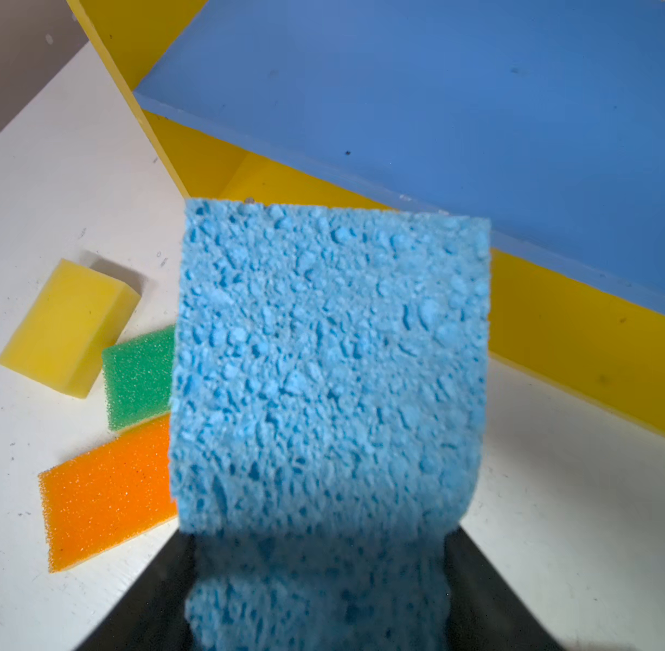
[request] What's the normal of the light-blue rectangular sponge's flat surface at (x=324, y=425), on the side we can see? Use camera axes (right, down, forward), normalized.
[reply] x=0.04, y=-0.08, z=-1.00
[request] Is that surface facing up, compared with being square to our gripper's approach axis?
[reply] Yes
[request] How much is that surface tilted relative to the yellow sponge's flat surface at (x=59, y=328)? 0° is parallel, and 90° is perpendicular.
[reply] 15°
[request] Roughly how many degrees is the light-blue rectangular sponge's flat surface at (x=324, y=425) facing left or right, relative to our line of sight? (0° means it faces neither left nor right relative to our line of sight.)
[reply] 1° right
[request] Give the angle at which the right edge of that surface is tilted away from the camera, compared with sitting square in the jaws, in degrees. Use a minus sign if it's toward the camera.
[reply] 0
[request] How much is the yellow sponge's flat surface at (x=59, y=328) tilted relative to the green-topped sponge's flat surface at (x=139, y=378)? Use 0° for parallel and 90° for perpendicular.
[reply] 1°
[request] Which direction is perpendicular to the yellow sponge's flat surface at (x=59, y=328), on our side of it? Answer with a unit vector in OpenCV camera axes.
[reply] x=-0.01, y=-0.33, z=-0.94
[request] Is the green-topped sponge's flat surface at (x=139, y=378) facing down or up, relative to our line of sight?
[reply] Up
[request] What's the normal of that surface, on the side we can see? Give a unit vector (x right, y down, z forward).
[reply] x=-0.03, y=-0.32, z=-0.95
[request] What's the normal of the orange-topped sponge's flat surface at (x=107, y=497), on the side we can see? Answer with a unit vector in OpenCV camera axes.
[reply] x=-0.02, y=-0.33, z=-0.94
